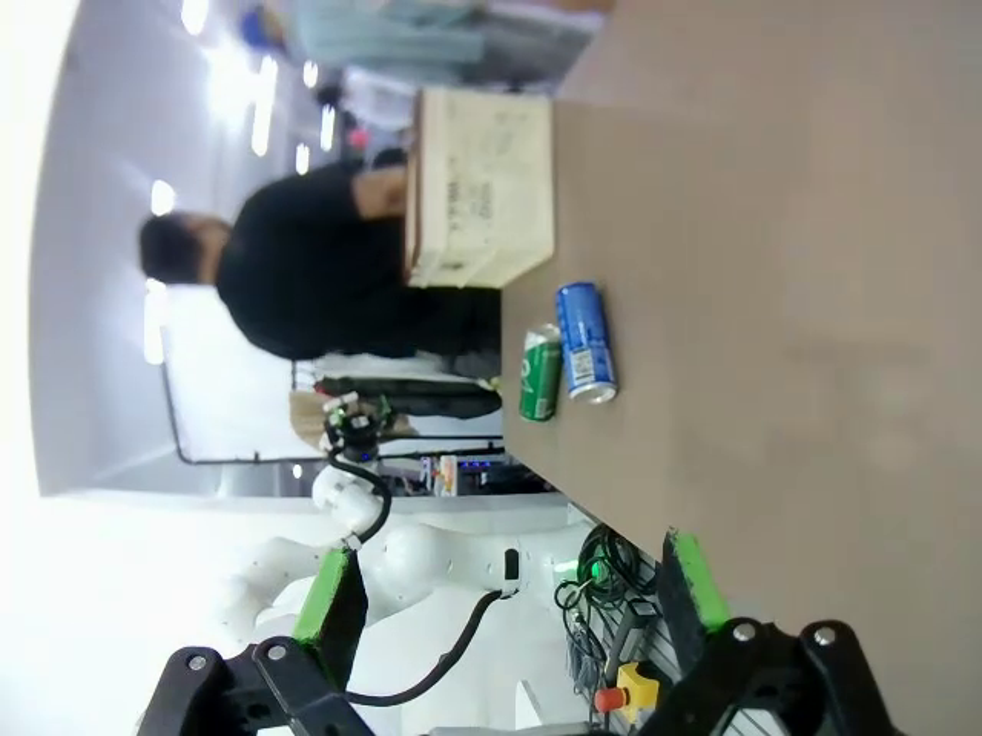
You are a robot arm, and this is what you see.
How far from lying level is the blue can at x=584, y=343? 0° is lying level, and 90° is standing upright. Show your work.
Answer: Ends: lower x=593, y=404; upper x=575, y=282
Axis, upper to lower (right, down, forward): (0.07, 0.92, -0.39)
Up: (-0.98, 0.00, -0.18)
Result: 0°.
